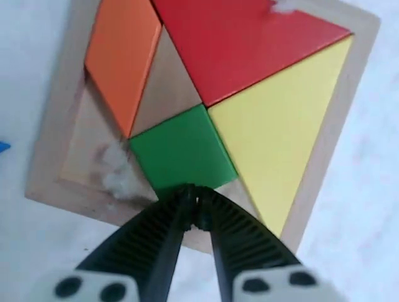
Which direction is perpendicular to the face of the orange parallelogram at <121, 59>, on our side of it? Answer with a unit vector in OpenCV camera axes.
x=0.03, y=0.17, z=-0.99
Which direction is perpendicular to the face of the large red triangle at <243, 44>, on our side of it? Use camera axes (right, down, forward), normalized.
x=0.03, y=0.15, z=-0.99
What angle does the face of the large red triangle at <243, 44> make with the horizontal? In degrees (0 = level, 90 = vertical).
1°
